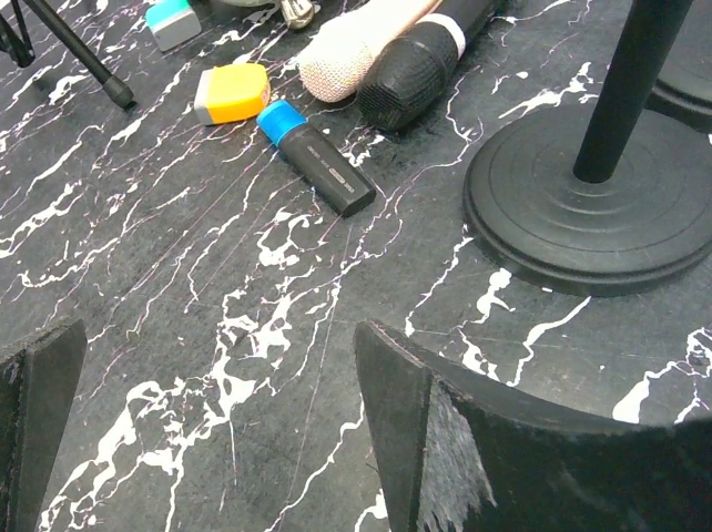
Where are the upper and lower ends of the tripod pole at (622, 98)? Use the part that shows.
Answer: (662, 0) and (590, 182)
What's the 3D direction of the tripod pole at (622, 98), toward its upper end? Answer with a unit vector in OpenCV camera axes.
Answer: x=-0.12, y=-0.55, z=-0.83
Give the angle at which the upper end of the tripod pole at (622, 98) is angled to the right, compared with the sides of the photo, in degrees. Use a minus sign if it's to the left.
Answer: 22
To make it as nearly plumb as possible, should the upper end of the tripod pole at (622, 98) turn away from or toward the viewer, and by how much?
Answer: turn it toward the viewer by 2°
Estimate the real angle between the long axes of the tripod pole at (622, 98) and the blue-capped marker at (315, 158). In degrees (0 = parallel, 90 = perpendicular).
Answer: 83°
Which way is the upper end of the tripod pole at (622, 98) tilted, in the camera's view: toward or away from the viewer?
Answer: toward
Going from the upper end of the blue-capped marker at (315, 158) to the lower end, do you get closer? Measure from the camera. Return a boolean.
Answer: true
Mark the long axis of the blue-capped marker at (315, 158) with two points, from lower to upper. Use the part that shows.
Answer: (364, 208) and (265, 107)
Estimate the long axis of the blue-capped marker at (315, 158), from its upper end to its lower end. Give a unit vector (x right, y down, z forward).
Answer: x=0.60, y=0.70, z=-0.39
